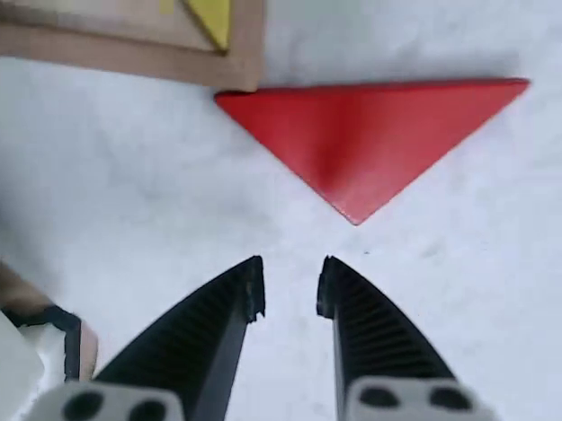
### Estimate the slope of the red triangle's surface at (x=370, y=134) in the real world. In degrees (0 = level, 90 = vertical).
1 deg

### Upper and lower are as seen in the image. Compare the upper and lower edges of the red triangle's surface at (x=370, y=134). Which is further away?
the lower edge

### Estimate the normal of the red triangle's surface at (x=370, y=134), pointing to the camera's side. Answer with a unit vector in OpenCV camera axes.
(-0.08, 0.49, -0.87)

